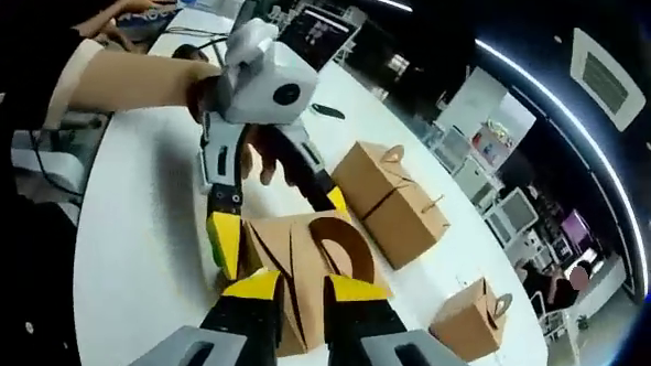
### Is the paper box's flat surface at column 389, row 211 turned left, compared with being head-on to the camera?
Yes.

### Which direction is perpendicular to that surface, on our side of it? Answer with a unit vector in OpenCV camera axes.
[-0.69, 0.04, -0.73]

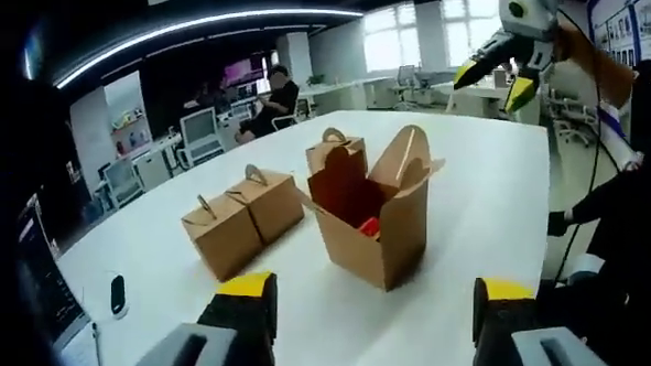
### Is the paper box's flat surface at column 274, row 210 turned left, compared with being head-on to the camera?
No.

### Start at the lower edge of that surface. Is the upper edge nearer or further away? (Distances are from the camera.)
Nearer.

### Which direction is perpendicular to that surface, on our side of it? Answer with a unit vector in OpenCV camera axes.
[0.73, 0.15, -0.67]

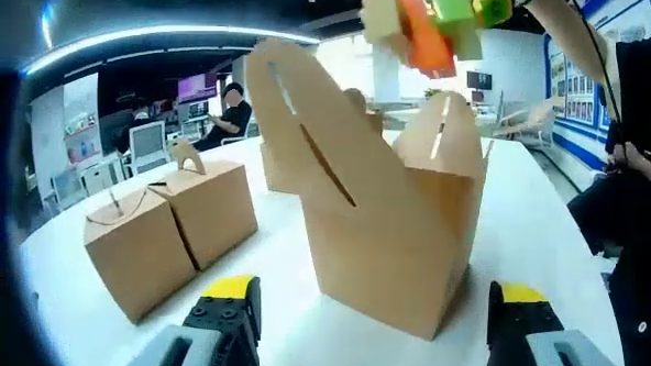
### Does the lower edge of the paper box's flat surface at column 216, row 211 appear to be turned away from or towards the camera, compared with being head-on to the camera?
Away.

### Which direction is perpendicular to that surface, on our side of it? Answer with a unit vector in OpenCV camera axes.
[0.86, 0.09, -0.50]

